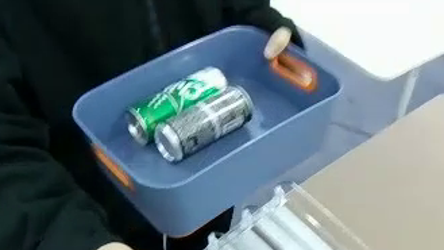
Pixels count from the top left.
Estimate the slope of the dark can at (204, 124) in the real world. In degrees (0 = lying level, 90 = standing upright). 1°
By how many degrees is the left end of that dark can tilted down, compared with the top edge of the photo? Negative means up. 30
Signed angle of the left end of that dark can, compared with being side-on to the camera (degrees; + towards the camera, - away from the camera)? 26
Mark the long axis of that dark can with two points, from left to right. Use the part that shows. (158, 150) and (250, 98)
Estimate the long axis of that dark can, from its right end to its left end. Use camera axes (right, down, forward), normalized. (-0.77, 0.45, -0.46)
